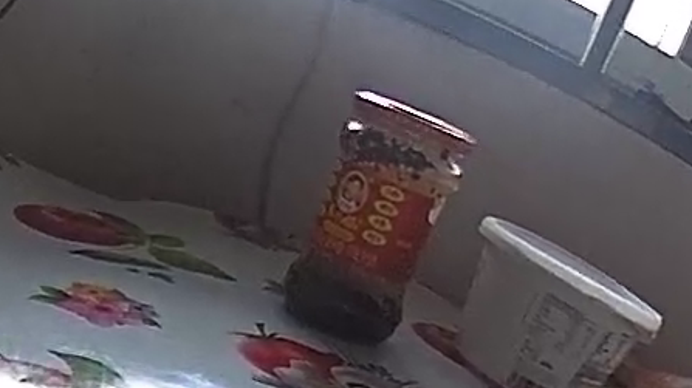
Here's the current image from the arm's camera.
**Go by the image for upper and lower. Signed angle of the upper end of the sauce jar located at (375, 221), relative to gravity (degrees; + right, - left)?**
0

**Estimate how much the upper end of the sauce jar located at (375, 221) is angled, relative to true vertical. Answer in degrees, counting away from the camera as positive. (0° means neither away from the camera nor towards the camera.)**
0

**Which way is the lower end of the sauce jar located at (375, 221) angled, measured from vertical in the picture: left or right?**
left

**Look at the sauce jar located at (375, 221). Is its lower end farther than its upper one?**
yes

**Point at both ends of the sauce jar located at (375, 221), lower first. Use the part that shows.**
(330, 334) and (419, 110)

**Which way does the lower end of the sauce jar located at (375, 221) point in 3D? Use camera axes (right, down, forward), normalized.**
[-0.35, 0.92, 0.15]

